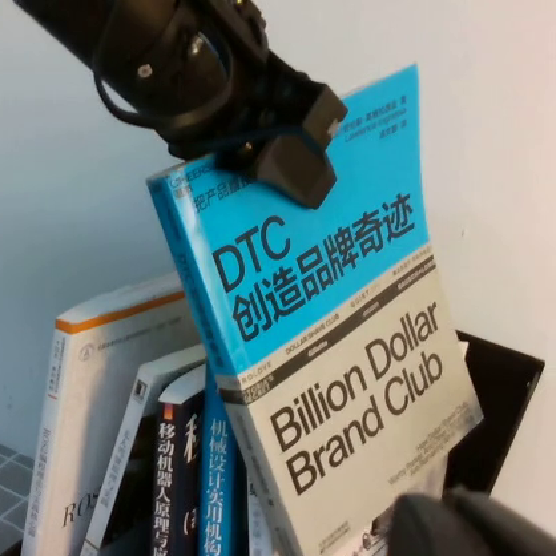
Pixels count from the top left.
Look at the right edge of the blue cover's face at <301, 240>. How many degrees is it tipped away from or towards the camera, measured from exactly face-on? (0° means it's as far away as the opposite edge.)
49 degrees away

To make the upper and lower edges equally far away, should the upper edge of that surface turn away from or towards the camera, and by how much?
Turn it 4 degrees away from the camera

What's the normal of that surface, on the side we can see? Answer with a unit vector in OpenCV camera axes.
x=0.74, y=0.08, z=-0.67

